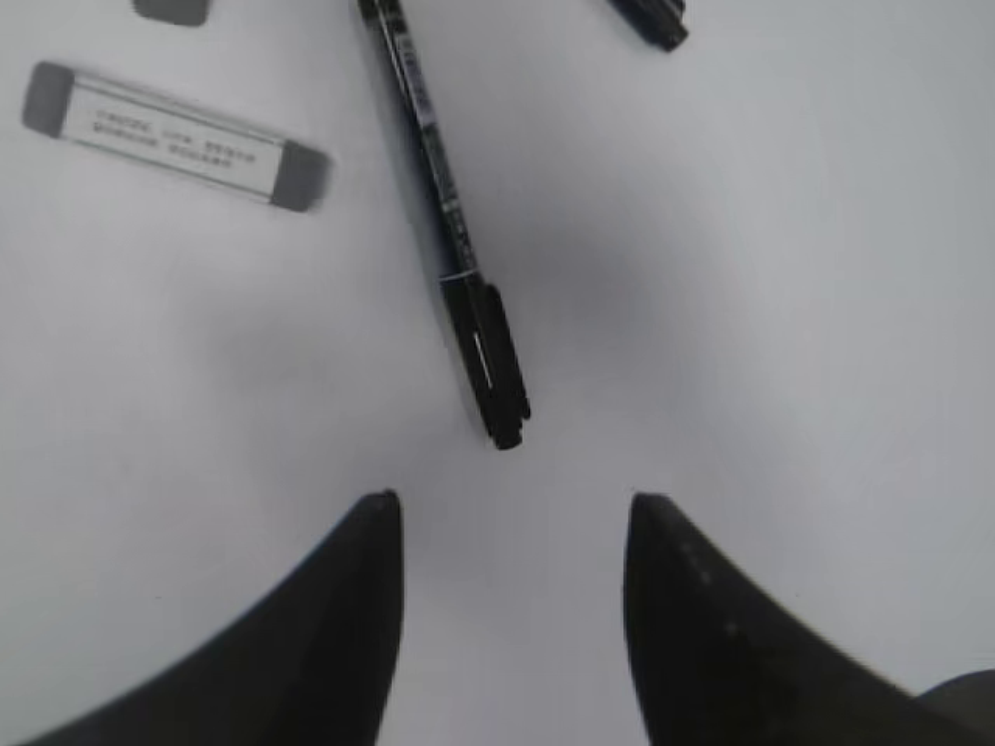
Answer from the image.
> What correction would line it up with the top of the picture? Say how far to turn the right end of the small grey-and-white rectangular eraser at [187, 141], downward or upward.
turn it up by 19 degrees
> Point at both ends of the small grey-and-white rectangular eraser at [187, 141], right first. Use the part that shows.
[323, 188] and [29, 87]
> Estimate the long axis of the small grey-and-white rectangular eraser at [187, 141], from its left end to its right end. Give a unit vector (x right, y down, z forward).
(0.93, 0.28, 0.25)
